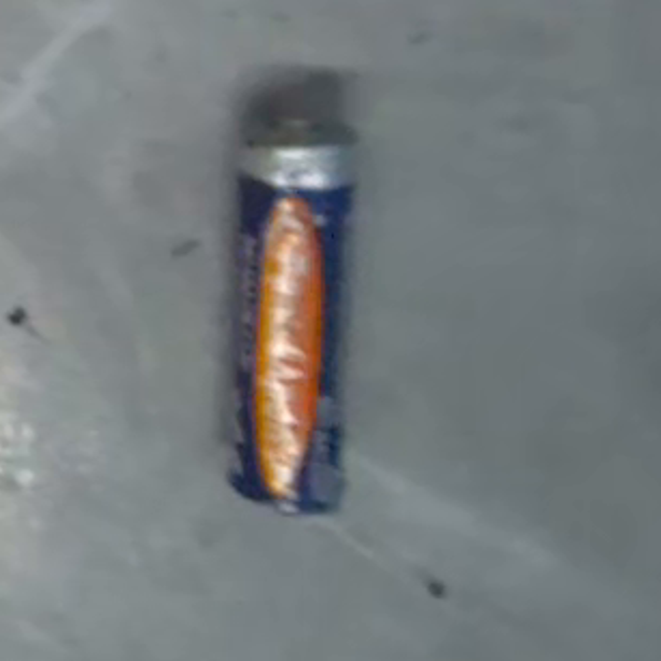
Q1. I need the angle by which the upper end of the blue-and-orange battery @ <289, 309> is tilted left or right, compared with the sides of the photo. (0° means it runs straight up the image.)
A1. 2° right

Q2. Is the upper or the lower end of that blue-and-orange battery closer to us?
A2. Upper

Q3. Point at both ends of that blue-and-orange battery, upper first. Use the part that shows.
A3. <294, 114> and <283, 510>

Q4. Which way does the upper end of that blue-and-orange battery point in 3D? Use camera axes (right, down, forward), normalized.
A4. [0.09, -0.91, -0.40]

